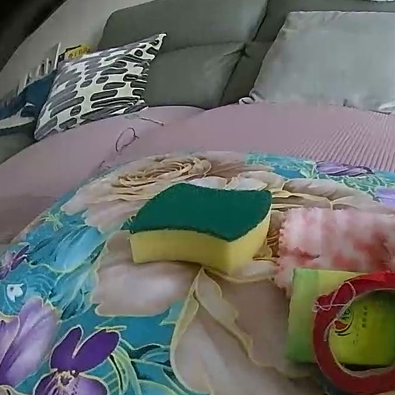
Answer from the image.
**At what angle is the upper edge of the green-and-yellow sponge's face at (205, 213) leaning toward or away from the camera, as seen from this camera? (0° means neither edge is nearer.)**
60° away

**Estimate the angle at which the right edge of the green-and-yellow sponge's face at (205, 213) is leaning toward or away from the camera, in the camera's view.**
8° toward

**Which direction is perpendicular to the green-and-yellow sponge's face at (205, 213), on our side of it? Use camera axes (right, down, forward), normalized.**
(-0.07, -0.89, -0.45)

